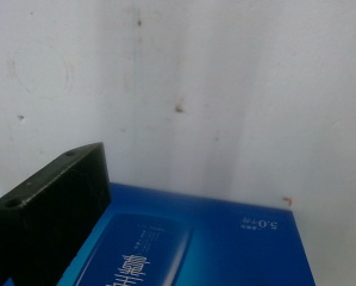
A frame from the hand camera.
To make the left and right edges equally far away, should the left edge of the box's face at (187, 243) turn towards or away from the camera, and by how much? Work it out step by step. Normal (right, down, forward): [0.08, -0.92, -0.38]
Result: Turn it 7 deg away from the camera
